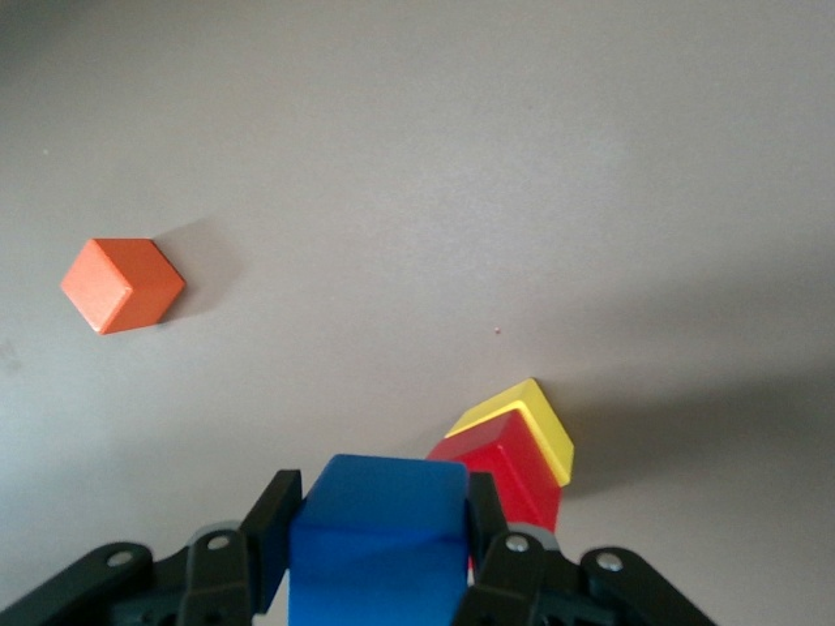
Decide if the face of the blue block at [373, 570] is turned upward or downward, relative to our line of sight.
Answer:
down
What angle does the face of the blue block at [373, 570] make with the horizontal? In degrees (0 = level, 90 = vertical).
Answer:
16 degrees
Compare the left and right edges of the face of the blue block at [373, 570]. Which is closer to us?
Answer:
right
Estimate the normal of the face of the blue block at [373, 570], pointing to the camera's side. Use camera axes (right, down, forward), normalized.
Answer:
x=-0.07, y=0.15, z=-0.99
